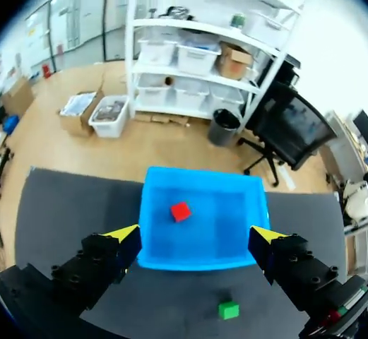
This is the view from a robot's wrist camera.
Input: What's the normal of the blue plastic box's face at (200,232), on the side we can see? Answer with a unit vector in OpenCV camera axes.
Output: (0.15, -0.47, -0.87)
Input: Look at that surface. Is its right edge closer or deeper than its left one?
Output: deeper
